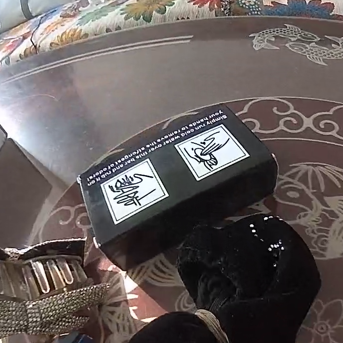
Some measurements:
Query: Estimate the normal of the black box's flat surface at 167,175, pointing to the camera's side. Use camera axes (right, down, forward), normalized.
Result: [-0.25, -0.62, -0.75]
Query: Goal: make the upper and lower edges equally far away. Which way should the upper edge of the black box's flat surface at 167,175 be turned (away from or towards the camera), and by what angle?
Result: turn it 39 deg towards the camera
